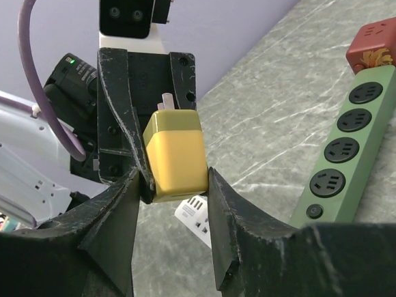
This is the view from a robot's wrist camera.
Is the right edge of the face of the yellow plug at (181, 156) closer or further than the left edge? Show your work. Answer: Normal (right, down, forward): (0.28, -0.15, -0.95)
Result: Further
